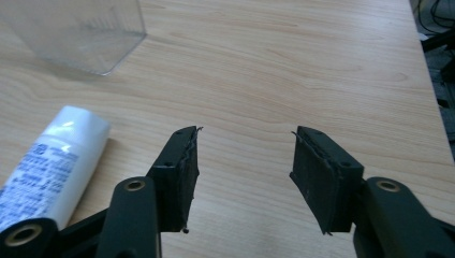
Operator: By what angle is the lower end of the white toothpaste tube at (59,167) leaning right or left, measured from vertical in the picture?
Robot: 28 degrees left
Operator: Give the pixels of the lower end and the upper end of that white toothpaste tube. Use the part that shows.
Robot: (22,234) and (88,111)
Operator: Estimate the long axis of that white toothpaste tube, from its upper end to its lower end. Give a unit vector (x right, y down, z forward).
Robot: x=-0.19, y=0.88, z=-0.44
